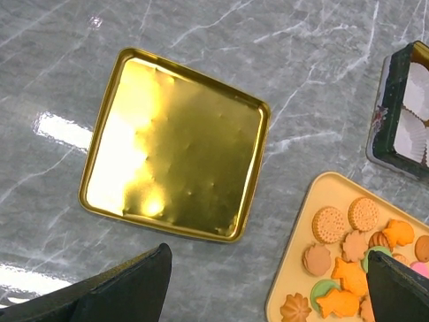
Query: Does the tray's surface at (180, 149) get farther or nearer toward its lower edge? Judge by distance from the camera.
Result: nearer
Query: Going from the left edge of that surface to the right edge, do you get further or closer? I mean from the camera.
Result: further
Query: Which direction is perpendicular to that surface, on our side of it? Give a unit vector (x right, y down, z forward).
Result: x=0.26, y=-0.15, z=-0.95
